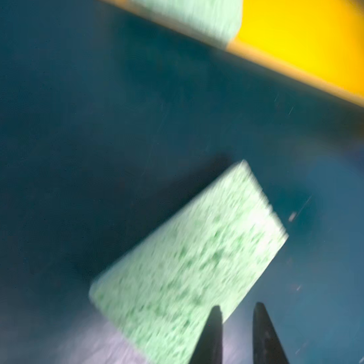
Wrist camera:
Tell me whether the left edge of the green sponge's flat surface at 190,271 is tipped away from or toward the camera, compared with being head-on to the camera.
Toward.

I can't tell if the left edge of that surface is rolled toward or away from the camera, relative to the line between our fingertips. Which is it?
Toward.

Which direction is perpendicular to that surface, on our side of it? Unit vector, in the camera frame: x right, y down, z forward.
[0.32, -0.05, -0.95]

